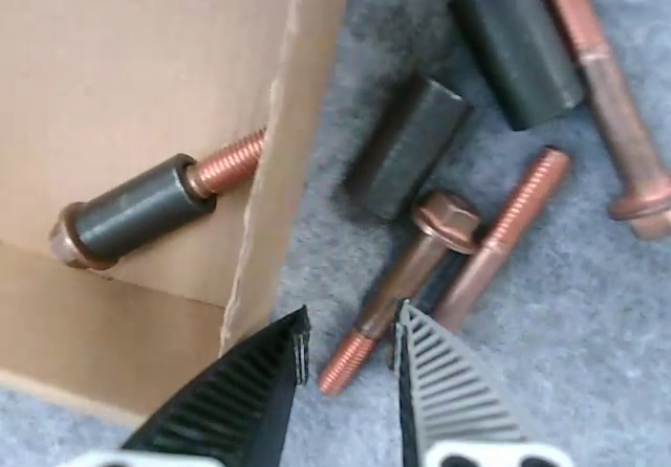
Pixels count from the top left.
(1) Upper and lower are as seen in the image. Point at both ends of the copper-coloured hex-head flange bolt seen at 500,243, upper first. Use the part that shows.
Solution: 563,153 and 442,325
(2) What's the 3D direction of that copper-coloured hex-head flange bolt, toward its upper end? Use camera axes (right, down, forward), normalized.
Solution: [0.47, -0.83, -0.28]
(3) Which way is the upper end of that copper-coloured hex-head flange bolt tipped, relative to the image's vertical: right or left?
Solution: right
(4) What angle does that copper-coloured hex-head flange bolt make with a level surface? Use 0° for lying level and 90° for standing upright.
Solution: 4°
